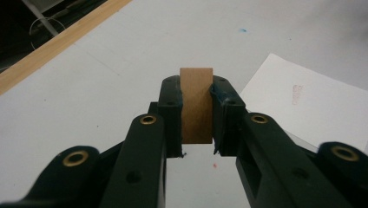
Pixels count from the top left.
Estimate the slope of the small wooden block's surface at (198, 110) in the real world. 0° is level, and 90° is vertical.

42°

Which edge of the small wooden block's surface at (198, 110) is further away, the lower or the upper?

Lower

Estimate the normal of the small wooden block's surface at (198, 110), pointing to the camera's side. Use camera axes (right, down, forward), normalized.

(0.03, 0.17, -0.98)

